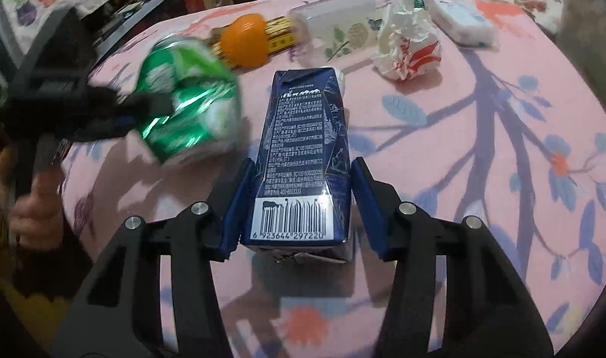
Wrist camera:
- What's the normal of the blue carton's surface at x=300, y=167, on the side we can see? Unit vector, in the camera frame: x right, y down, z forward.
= [-0.18, -0.48, -0.86]
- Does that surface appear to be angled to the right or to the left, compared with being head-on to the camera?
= Left
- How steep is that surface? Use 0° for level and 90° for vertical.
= 2 degrees
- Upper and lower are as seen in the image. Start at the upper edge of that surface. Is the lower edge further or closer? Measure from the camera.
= Closer
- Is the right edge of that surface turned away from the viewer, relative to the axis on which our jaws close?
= No
